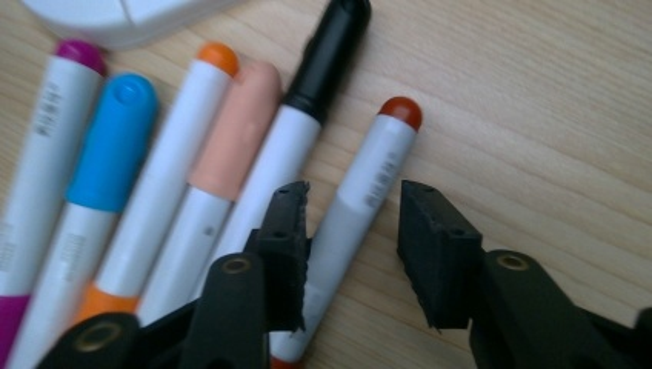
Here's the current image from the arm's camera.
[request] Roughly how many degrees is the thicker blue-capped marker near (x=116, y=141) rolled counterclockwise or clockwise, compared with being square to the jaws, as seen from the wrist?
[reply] 18° CW
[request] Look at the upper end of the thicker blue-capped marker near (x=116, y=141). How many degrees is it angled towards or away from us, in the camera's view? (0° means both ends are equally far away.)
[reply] 1° away
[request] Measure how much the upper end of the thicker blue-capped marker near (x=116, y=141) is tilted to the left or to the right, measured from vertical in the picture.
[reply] 19° right
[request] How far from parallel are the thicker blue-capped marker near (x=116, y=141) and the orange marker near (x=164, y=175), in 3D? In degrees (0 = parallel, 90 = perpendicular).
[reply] 6°
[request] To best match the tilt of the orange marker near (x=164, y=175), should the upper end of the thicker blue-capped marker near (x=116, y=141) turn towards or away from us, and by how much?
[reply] turn it 3° towards us
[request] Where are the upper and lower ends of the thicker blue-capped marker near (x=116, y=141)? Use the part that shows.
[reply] (x=139, y=75) and (x=92, y=208)
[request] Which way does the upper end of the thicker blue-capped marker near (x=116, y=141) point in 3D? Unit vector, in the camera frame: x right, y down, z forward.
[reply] (0.29, -0.96, 0.08)
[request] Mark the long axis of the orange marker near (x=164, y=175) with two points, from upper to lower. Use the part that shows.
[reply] (x=223, y=44) and (x=99, y=323)
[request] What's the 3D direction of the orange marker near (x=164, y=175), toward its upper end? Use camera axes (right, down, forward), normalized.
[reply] (0.38, -0.92, 0.07)
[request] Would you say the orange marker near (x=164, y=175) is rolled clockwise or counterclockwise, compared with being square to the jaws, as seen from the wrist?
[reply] CW
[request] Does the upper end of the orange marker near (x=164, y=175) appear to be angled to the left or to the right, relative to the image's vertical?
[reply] right
